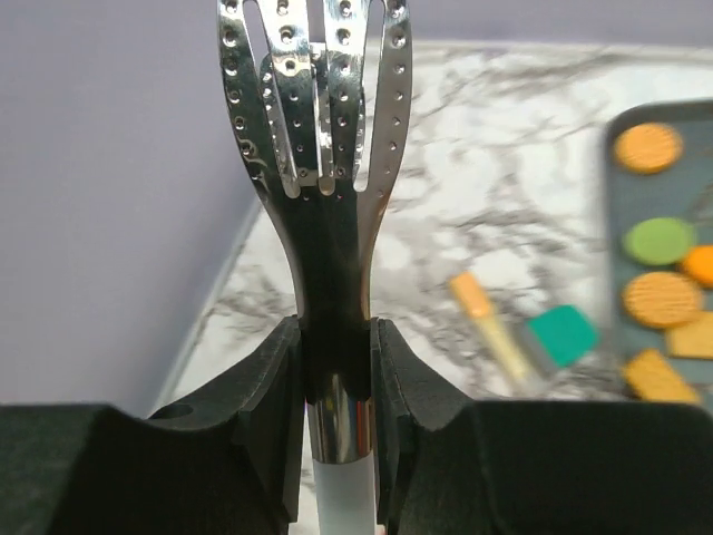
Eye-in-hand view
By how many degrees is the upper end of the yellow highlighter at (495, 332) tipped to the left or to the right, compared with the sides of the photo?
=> to the left by 32°
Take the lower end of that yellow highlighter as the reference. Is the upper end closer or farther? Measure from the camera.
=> farther
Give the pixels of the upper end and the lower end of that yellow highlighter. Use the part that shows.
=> (458, 274) and (534, 395)
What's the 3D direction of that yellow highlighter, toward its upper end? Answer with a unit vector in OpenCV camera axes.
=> (-0.41, -0.80, 0.45)
